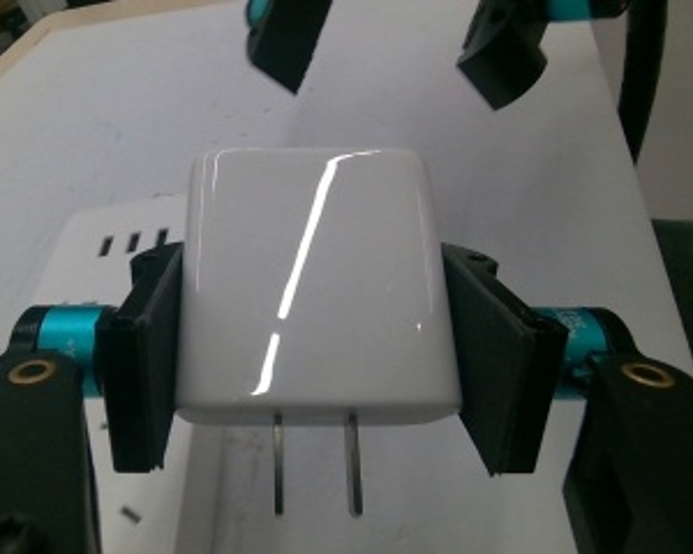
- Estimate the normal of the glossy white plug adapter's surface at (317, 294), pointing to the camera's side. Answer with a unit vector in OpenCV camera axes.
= (0.11, -0.34, -0.93)
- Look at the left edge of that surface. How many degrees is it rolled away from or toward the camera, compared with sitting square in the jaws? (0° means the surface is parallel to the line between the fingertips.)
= 2 degrees away
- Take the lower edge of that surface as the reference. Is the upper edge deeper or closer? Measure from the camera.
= deeper
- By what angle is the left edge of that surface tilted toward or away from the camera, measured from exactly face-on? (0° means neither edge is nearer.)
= 4 degrees toward
